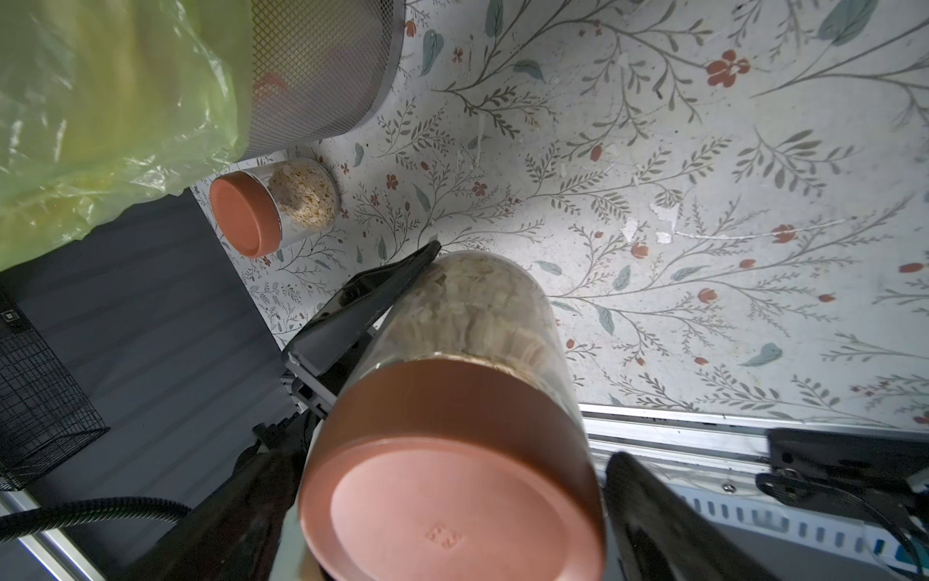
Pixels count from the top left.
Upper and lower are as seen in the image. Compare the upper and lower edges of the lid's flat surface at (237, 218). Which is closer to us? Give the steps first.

Normal (right, down, forward): (-0.44, 0.49, -0.75)
Result: The upper edge

